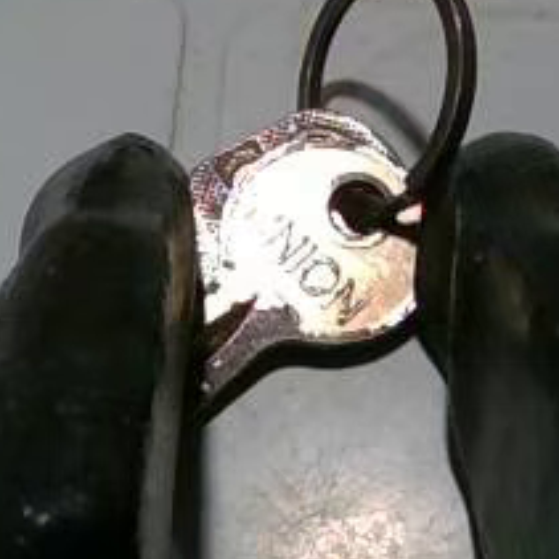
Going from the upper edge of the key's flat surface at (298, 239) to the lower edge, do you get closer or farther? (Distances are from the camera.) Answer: closer
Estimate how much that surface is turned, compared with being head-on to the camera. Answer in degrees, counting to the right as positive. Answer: 3
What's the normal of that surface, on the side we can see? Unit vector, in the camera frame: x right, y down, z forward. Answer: [0.03, -0.60, -0.80]
